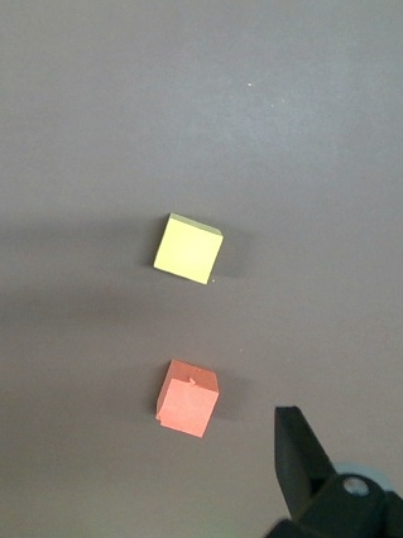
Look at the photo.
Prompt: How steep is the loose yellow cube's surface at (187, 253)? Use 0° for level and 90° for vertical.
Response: 1°

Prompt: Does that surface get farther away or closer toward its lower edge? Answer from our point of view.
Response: farther away

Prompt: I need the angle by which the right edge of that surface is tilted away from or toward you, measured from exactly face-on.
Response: 1° away from me

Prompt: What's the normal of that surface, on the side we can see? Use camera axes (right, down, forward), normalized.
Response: (0.04, 0.21, -0.98)

